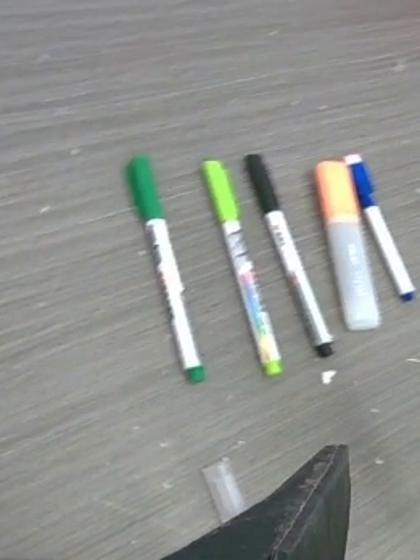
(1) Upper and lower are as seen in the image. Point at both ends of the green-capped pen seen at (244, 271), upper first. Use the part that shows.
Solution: (211, 159) and (275, 375)
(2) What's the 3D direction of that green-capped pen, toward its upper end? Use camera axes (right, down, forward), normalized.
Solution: (-0.23, -0.90, 0.37)
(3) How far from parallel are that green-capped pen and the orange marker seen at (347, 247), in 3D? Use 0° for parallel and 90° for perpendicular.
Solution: 7°
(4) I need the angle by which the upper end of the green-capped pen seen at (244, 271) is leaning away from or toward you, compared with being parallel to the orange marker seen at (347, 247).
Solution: away by 1°
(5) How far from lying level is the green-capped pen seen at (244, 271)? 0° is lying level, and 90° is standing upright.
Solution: 0°
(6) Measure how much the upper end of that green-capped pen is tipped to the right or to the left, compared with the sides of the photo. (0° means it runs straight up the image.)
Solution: left by 17°
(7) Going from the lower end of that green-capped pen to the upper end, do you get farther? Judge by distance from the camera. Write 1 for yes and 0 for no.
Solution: 1
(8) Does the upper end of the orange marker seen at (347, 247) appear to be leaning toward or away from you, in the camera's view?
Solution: away
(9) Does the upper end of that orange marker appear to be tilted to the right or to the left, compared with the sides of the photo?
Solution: left
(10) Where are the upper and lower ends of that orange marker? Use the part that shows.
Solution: (331, 160) and (363, 330)
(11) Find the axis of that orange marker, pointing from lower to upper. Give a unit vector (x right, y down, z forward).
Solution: (-0.12, -0.93, 0.34)
